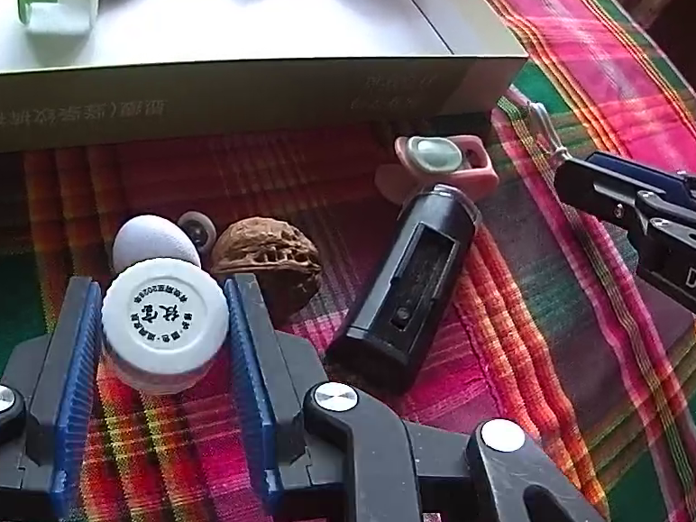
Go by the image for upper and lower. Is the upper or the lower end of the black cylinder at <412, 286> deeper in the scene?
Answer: Upper
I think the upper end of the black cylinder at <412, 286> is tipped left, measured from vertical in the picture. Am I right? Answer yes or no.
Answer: No
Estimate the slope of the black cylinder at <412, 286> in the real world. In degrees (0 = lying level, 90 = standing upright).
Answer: 4 deg
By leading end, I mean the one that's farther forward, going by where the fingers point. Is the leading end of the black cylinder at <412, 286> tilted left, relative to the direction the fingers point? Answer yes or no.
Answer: No
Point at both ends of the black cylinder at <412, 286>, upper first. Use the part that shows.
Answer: <453, 187> and <365, 382>
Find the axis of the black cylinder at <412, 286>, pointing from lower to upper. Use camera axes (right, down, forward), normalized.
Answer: (0.41, -0.73, 0.54)
